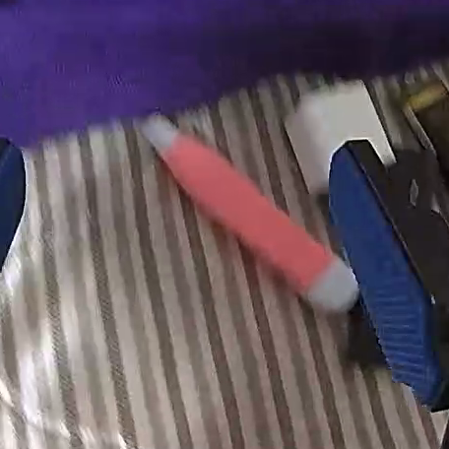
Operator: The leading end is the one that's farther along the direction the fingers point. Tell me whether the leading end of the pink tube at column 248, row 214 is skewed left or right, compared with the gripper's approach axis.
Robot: Left.
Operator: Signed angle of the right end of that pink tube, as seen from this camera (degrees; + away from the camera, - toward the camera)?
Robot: -1
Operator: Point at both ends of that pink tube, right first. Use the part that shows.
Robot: column 353, row 305 and column 145, row 119
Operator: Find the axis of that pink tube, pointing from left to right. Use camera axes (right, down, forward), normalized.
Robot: [0.73, 0.68, -0.03]
